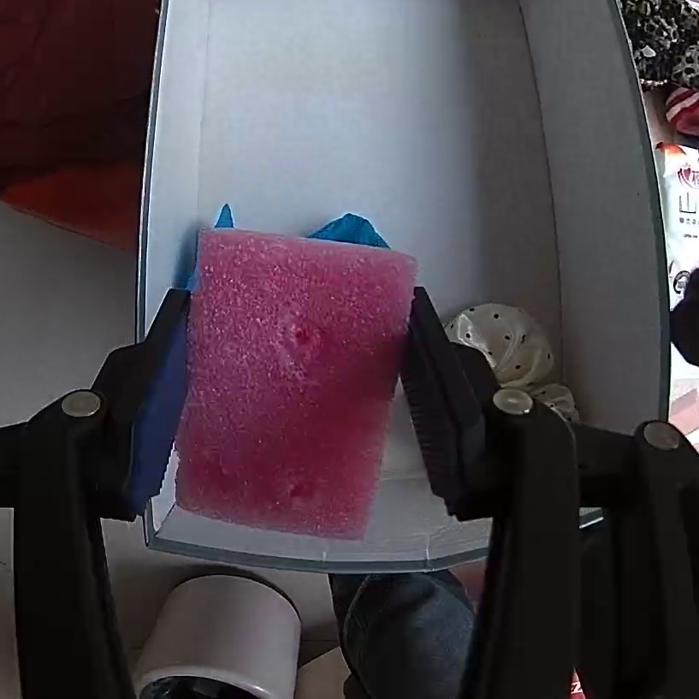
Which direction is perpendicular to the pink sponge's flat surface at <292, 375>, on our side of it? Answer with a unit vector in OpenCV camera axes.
[0.05, 0.21, -0.98]

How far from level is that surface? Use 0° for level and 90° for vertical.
7 degrees

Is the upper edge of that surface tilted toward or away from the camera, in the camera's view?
toward

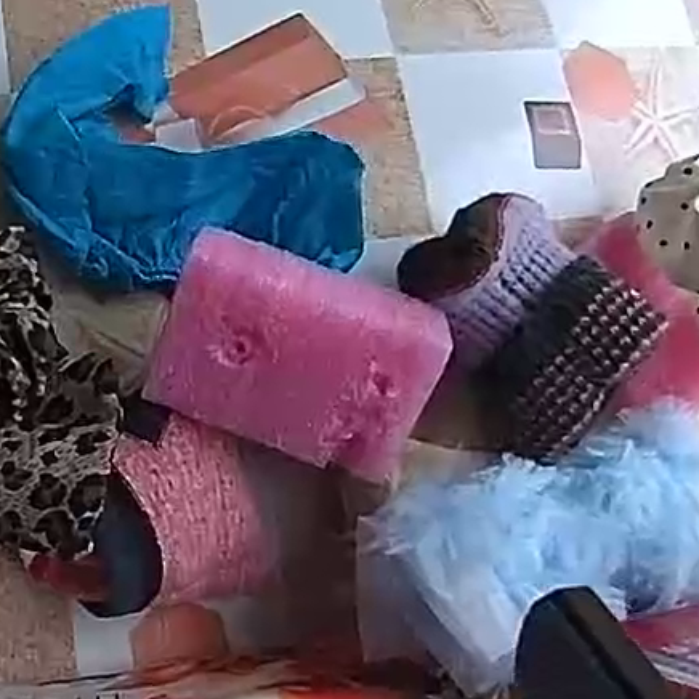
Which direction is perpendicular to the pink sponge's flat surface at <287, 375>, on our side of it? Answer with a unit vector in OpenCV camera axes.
[-0.04, 0.46, -0.89]

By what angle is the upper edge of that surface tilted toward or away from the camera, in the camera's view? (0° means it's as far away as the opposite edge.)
toward by 29 degrees

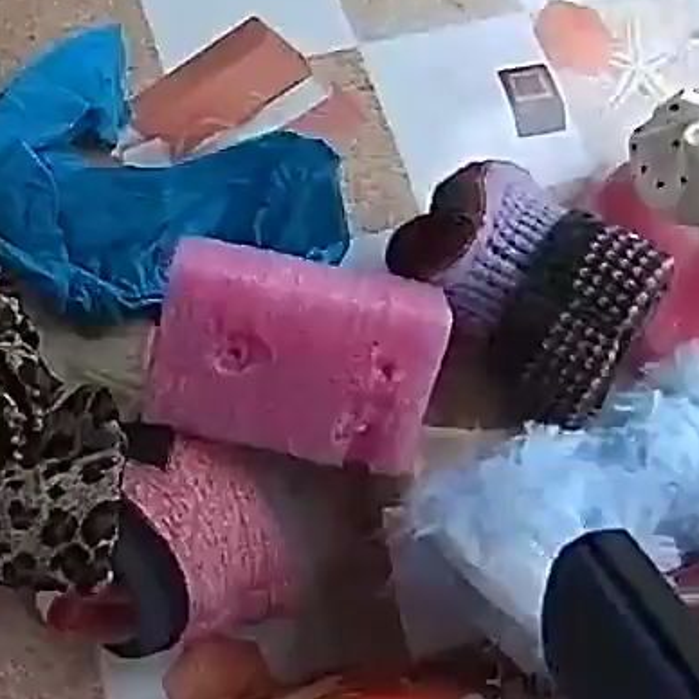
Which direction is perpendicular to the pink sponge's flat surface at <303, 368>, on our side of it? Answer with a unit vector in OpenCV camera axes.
[0.01, 0.43, -0.90]

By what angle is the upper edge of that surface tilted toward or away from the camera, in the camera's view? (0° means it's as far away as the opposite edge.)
toward by 27 degrees

